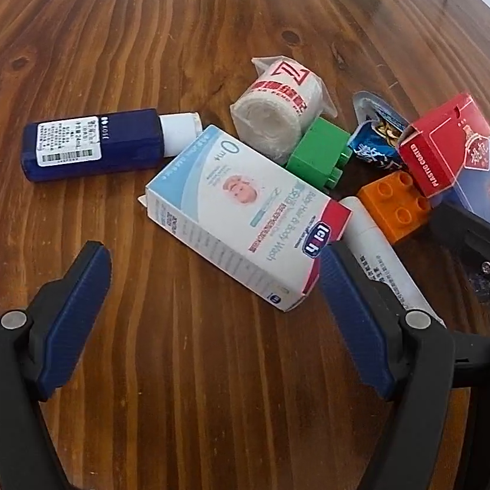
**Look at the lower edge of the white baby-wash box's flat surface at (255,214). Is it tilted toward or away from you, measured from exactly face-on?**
toward me

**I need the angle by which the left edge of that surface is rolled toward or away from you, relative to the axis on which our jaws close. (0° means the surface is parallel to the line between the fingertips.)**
5° toward me

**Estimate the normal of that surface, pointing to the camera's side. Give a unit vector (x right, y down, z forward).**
(0.18, -0.39, -0.90)

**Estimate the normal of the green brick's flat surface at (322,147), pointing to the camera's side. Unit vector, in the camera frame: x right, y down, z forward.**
(0.17, -0.39, -0.91)

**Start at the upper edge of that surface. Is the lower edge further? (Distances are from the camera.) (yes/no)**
no

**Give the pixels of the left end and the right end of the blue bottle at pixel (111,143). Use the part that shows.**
(20,156) and (202,131)

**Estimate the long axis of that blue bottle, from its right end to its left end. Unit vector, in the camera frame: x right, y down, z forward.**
(-0.93, 0.20, -0.31)

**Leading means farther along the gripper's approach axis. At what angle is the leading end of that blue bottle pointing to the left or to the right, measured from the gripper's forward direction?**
74° to the right

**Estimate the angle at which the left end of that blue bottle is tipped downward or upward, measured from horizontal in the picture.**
8° downward

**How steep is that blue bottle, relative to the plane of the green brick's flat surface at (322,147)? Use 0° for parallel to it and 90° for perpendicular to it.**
3°

